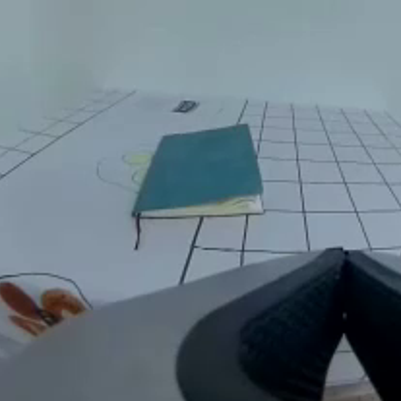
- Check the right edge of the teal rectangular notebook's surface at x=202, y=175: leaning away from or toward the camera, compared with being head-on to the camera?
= Toward
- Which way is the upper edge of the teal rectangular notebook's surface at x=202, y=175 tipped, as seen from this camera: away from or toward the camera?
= Away
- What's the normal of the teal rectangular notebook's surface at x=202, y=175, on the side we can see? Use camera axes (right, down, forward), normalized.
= [-0.23, -0.79, -0.57]
